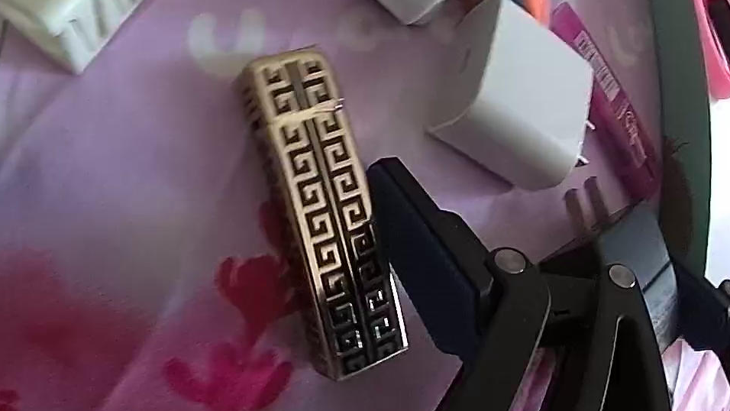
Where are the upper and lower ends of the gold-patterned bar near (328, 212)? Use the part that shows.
(278, 52) and (367, 372)
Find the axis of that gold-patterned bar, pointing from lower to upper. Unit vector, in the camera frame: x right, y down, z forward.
[-0.30, -0.95, -0.12]
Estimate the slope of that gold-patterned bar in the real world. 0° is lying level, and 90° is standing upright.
3 degrees
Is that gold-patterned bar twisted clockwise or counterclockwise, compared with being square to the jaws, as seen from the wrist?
Counterclockwise
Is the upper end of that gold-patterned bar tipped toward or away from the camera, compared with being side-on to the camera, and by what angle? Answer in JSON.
{"direction": "toward", "degrees": 7}
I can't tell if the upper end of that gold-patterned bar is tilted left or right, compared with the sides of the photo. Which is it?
Left
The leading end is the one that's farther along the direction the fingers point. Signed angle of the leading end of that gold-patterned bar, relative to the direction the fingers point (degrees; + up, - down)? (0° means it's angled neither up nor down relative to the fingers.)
53
